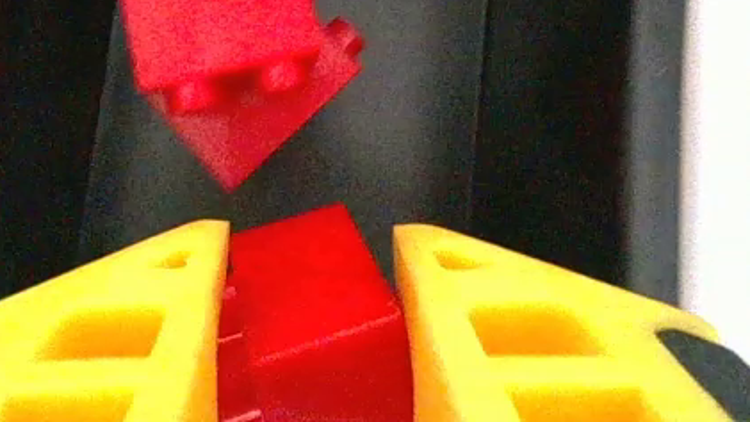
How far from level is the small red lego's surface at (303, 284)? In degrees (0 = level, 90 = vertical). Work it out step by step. Normal (right, down, forward): x=-0.12, y=-0.88, z=-0.46
Up: x=0.14, y=0.15, z=-0.98
Result: 73 degrees
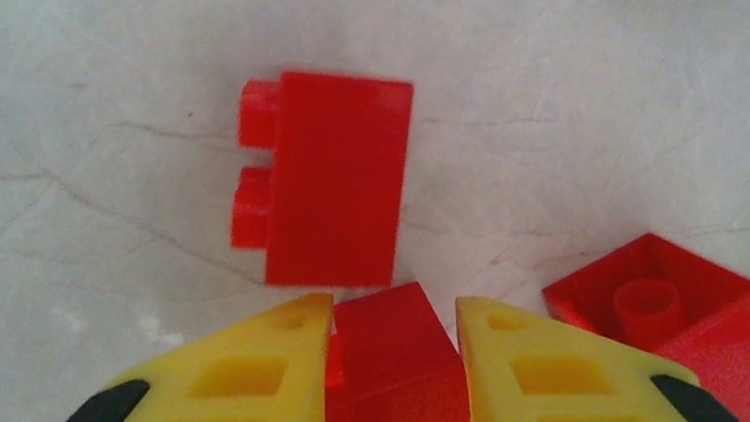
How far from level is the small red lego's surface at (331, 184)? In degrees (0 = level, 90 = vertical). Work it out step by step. Normal (right, down, forward): x=0.17, y=0.30, z=-0.94
Up: x=0.20, y=0.29, z=-0.94
Result: 1 degree
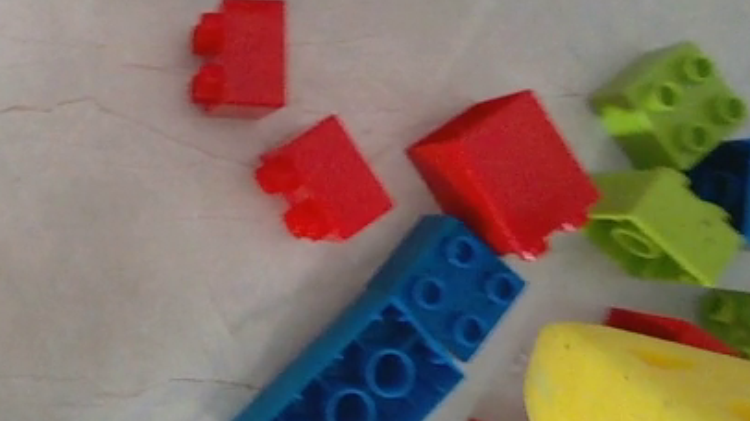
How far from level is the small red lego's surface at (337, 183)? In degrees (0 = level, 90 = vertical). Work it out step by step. Normal (right, down, forward): x=0.35, y=-0.02, z=-0.94
Up: x=0.37, y=-0.01, z=-0.93
Result: 1 degree
